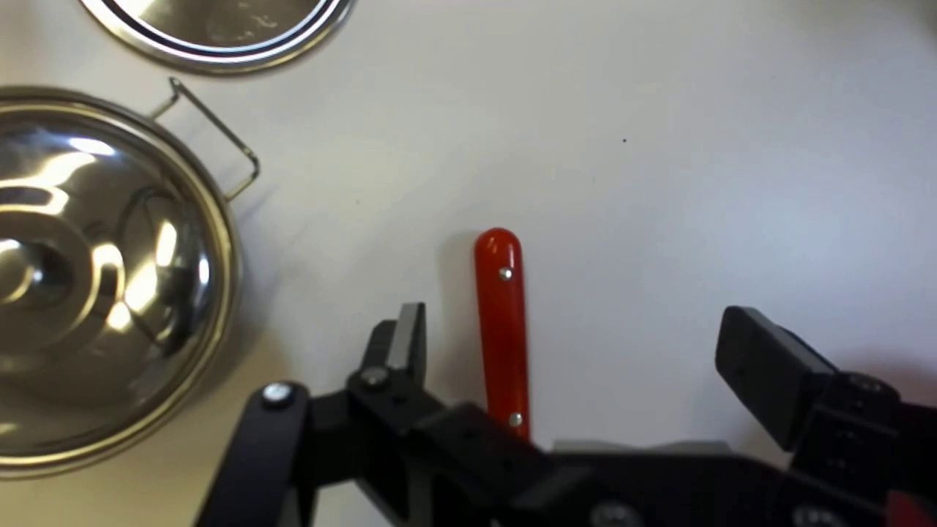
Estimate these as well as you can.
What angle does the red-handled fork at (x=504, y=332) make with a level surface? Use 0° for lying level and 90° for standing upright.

5 degrees.

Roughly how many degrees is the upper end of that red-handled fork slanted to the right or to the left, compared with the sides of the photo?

Left by 4 degrees.

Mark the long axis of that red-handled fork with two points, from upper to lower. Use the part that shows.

(x=496, y=227) and (x=512, y=442)

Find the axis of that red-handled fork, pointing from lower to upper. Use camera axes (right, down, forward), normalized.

x=-0.08, y=-1.00, z=-0.03

